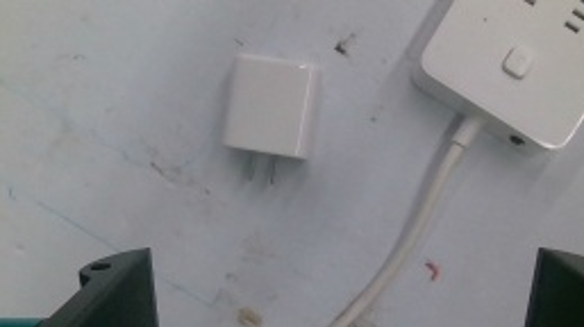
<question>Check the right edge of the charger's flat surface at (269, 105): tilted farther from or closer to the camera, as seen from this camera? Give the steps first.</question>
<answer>Normal (right, down, forward): [-0.10, -0.09, -0.99]
Result: closer</answer>
